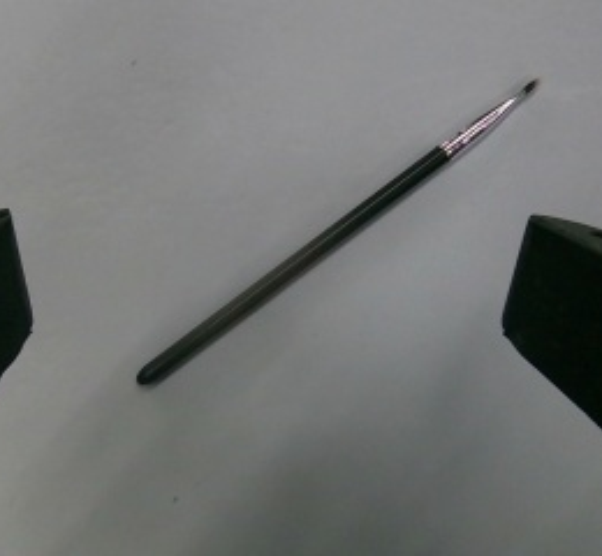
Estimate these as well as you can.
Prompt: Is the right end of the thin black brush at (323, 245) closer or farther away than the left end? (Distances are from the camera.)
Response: Farther away.

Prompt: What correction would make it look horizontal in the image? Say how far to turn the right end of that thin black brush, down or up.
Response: Turn it 37° down.

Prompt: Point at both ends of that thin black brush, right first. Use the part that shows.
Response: (540, 82) and (138, 383)

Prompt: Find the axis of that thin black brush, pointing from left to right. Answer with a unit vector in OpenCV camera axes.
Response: x=0.79, y=-0.60, z=0.11

